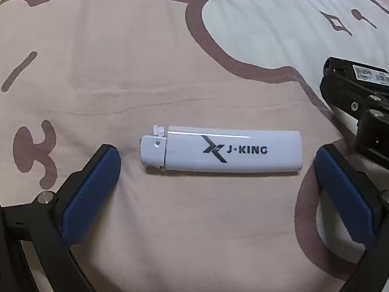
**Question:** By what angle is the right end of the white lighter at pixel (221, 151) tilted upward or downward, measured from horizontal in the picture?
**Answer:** 0°

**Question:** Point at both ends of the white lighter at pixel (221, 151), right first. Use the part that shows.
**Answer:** (302, 149) and (140, 148)

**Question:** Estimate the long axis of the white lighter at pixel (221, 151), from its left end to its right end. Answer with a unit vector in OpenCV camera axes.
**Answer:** [1.00, 0.02, 0.03]

